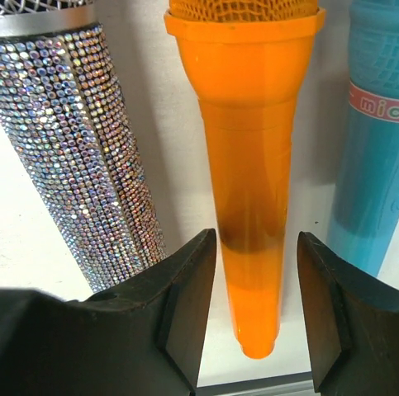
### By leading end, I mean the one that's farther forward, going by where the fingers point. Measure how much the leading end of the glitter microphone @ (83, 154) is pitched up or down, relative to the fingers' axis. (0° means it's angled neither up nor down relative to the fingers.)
up by 75 deg

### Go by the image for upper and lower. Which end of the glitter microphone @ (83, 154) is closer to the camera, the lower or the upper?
upper

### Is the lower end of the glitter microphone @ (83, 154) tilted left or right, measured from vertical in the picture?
right

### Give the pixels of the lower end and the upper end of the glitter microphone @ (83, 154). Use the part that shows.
(128, 279) and (28, 0)

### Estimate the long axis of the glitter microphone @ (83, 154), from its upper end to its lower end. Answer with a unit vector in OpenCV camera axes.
(0.12, 0.82, 0.55)

